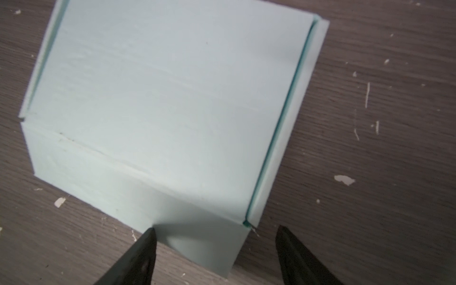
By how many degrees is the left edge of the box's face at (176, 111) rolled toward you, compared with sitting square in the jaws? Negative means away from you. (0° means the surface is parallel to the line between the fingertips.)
-8
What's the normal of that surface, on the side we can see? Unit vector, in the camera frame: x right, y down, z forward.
(-0.07, -0.07, -1.00)
